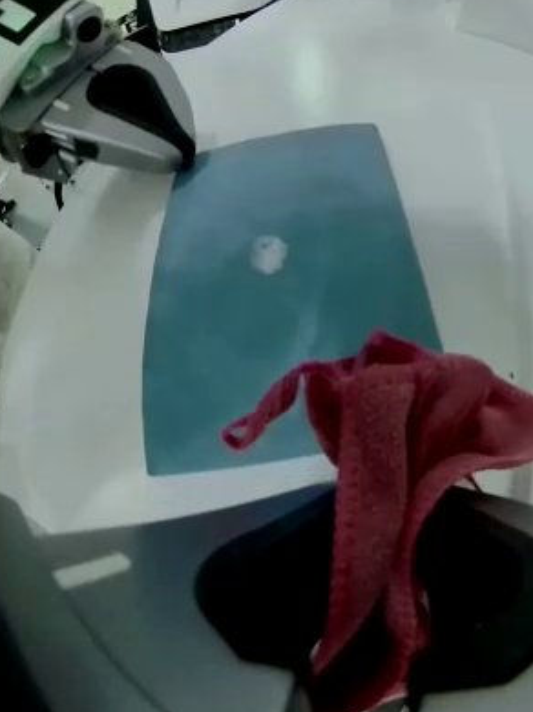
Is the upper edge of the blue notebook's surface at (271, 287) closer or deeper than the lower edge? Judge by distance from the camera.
deeper

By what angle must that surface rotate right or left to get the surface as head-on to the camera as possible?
turn it 21 degrees right

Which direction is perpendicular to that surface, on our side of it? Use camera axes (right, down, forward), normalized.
(-0.35, -0.22, -0.91)

